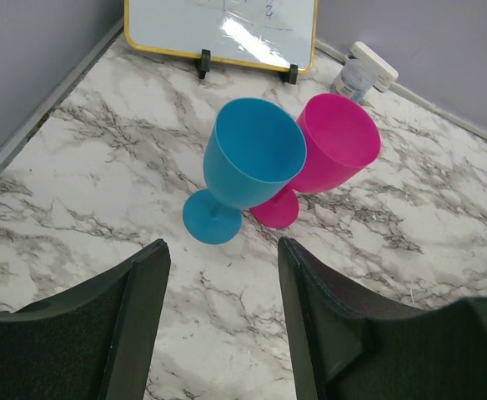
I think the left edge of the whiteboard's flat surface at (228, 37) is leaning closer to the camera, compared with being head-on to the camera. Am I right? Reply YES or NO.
YES
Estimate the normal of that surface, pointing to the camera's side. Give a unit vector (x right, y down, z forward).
(0.34, 0.12, -0.93)
